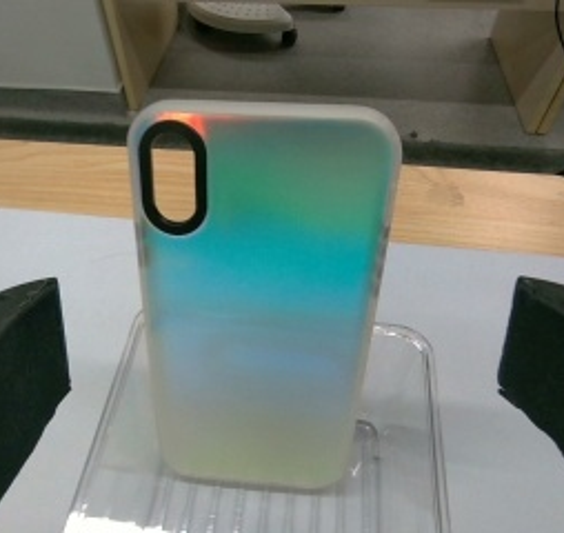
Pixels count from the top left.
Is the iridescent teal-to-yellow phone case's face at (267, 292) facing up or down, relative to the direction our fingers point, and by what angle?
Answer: down by 11°
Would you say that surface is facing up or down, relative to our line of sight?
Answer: down
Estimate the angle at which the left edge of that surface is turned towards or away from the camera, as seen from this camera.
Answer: away from the camera by 6°
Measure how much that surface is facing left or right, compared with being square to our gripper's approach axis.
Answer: left by 8°
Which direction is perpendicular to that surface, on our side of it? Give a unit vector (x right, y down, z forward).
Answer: (-0.06, 0.49, -0.87)
